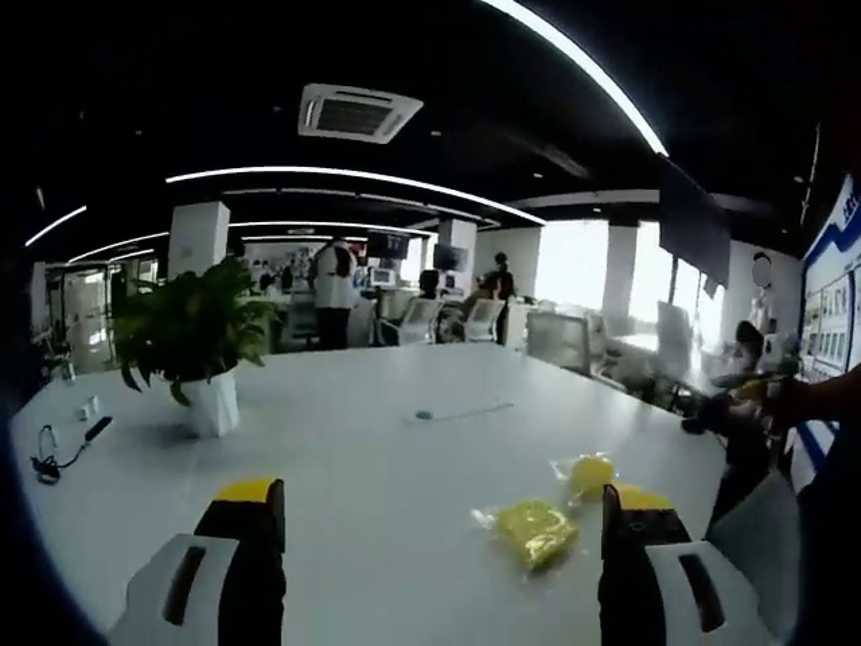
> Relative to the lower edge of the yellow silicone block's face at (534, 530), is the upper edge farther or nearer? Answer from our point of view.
farther
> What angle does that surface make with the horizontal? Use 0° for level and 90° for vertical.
4°
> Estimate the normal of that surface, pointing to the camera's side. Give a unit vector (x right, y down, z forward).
x=0.05, y=-0.97, z=-0.23
